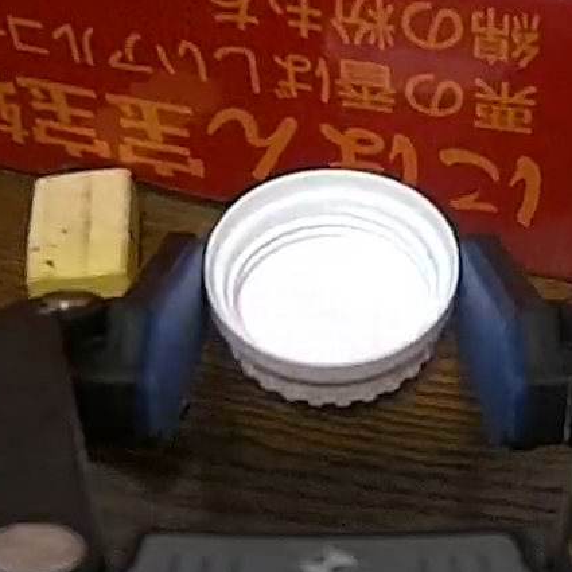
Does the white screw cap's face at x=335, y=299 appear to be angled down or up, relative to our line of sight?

up

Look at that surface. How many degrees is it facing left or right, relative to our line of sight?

5° left

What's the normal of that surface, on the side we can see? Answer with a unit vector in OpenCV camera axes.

[-0.10, -0.59, -0.80]

